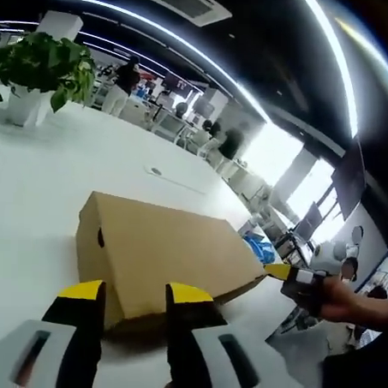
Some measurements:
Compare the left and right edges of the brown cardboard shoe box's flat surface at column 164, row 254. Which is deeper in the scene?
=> Right.
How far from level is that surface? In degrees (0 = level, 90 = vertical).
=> 2 degrees.
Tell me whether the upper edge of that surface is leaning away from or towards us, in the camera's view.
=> Away.
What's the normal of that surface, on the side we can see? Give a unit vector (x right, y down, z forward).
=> x=0.57, y=-0.76, z=-0.32
